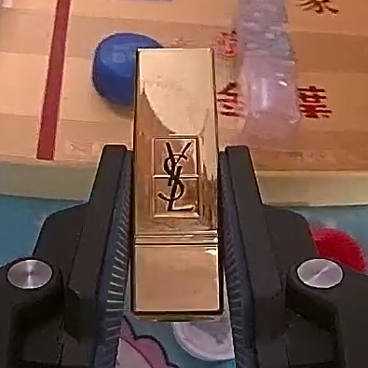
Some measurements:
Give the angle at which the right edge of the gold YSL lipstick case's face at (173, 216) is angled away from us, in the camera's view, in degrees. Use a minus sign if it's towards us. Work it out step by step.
Normal (right, down, forward): x=0.02, y=-0.18, z=-0.98
Result: 0

